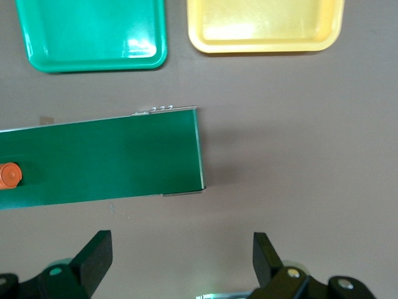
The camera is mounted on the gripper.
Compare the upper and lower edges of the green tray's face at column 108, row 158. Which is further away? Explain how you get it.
Normal (right, down, forward): (0.00, 0.24, -0.97)
Result: Lower

